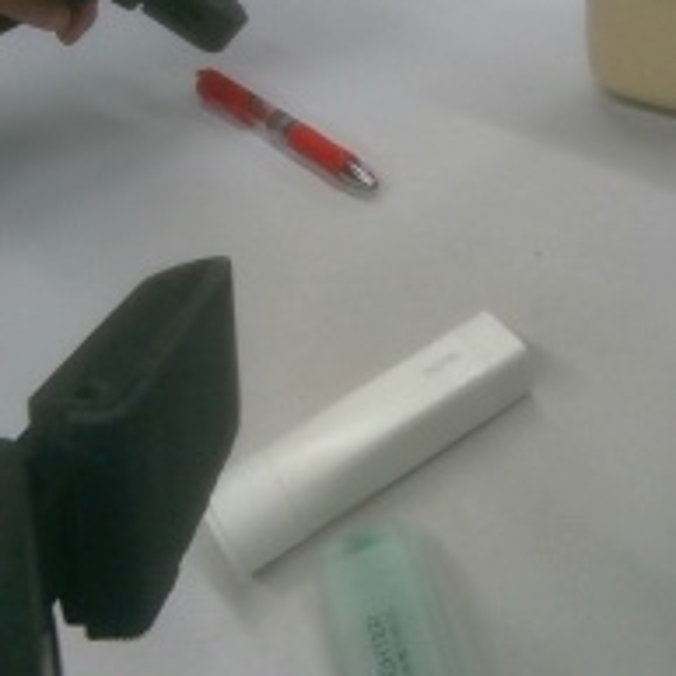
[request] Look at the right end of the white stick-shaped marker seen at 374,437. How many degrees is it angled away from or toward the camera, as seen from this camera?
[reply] Away by 8 deg
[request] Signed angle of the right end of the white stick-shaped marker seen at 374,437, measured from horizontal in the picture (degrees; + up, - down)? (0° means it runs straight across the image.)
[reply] 34
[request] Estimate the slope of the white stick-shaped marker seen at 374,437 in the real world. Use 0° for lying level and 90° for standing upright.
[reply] 0 deg
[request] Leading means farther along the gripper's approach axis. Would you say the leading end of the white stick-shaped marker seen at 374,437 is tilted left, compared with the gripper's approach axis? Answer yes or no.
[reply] No
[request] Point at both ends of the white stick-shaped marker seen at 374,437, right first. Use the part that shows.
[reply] 521,338 and 217,543
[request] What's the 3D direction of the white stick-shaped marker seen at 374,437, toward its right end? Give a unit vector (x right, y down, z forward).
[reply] (0.84, -0.52, 0.16)
